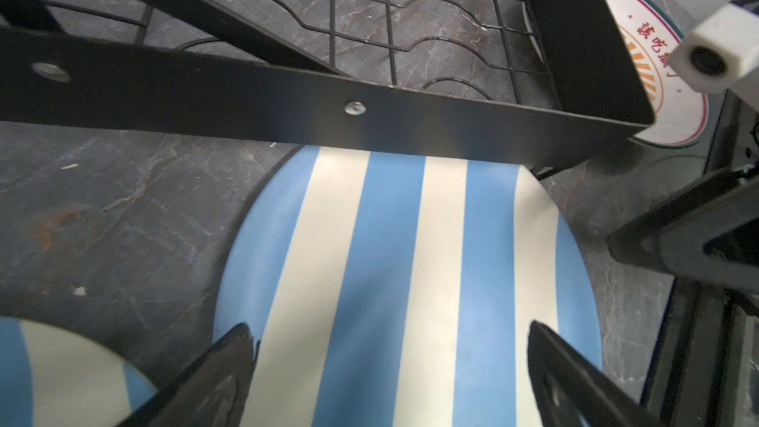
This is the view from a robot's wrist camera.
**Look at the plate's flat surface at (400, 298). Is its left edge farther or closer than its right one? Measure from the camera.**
Closer

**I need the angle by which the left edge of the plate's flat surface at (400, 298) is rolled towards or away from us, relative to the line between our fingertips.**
Towards us by 16°

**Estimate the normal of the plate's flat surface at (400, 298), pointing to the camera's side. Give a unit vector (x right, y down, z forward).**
[0.25, -0.17, -0.95]

